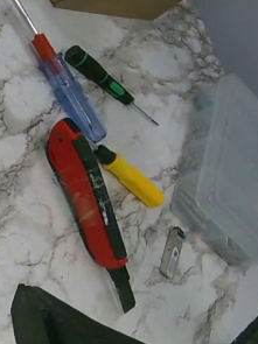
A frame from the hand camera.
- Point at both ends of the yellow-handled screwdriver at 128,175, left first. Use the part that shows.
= 96,148 and 160,204
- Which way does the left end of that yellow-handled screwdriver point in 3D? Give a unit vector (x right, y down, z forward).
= x=-0.59, y=-0.57, z=-0.56
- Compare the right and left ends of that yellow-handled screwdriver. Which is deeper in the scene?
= Right
